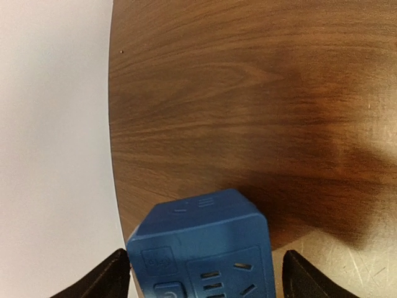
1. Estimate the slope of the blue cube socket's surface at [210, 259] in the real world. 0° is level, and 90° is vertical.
40 deg.
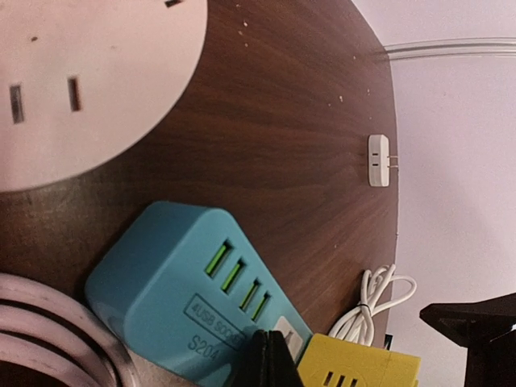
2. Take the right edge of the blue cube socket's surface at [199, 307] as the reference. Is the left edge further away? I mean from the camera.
No.
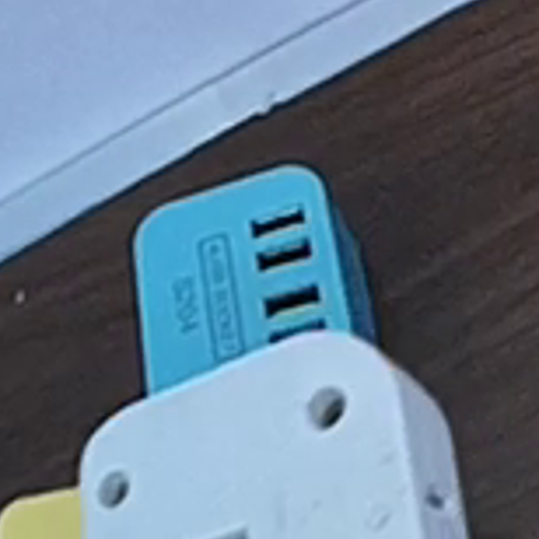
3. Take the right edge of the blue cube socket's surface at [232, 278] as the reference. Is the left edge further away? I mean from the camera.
Yes.
